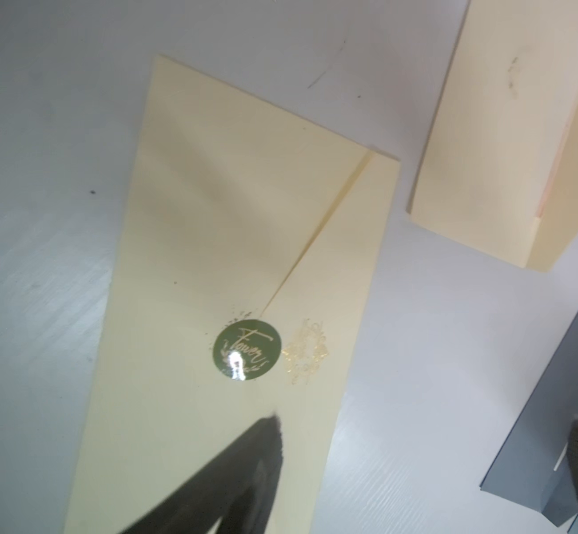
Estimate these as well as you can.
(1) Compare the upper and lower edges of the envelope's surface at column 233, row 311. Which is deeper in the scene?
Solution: lower
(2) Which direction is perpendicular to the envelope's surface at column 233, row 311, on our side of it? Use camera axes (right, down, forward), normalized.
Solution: (0.04, 0.19, -0.98)
